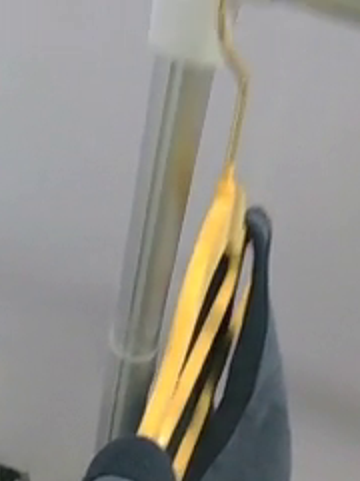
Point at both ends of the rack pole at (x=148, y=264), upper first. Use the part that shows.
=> (x=183, y=62) and (x=117, y=446)
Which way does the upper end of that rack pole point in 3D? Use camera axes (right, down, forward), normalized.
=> x=0.18, y=-0.82, z=-0.54
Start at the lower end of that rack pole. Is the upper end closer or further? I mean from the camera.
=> Closer.
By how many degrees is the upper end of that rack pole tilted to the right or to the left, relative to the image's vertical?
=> Right by 10 degrees.
